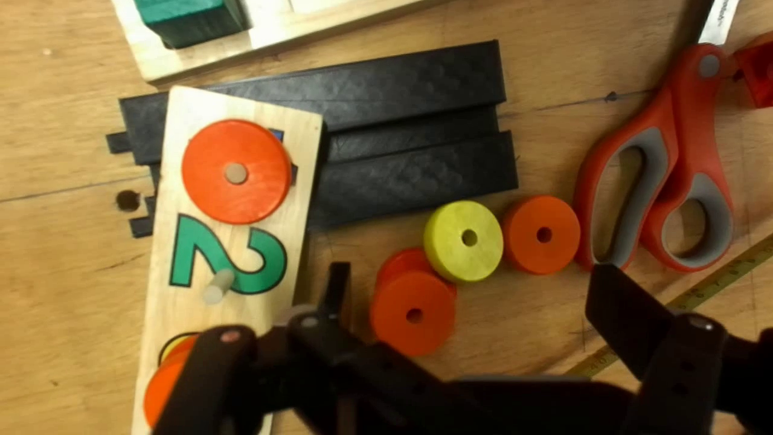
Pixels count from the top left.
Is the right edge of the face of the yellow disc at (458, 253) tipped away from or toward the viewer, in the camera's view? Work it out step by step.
Normal (right, down, forward): [0.23, -0.14, -0.96]
Result: away from the viewer

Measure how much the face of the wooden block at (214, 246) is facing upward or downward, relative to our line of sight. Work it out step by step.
Normal (right, down, forward): [0.15, 0.19, -0.97]
Result: downward by 15 degrees

